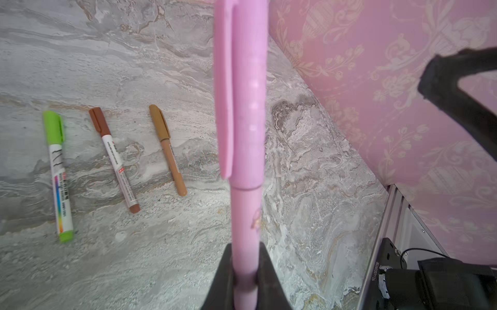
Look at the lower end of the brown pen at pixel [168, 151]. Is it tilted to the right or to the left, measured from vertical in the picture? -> Right.
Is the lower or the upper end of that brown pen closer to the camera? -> Lower.
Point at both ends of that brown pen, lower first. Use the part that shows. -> [183, 196] and [153, 104]
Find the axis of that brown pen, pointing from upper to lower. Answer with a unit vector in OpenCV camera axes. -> [0.41, 0.89, -0.22]
